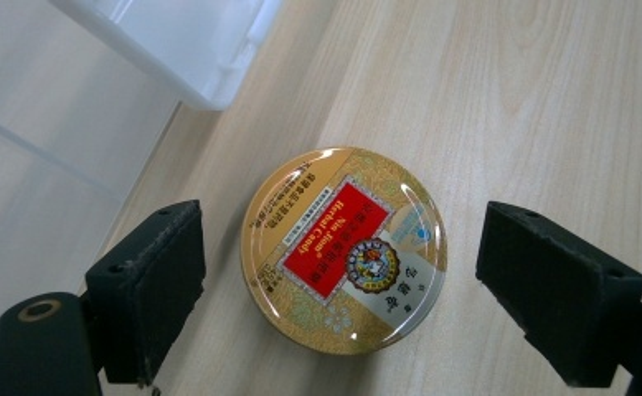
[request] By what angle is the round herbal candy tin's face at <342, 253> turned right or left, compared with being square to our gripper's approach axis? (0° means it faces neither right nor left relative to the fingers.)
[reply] 3 deg right
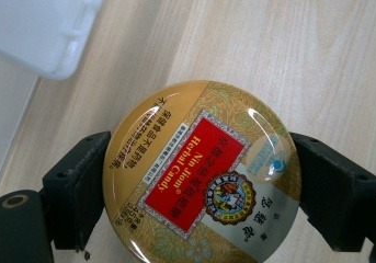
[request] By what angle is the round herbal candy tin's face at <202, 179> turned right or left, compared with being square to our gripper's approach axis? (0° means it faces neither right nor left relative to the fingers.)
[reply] 0 deg
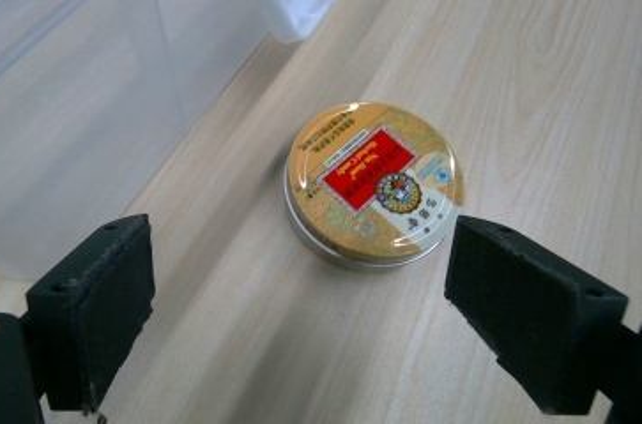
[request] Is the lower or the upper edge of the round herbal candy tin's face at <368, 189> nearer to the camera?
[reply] Lower
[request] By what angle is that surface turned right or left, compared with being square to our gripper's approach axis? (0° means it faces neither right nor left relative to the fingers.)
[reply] 3 deg right
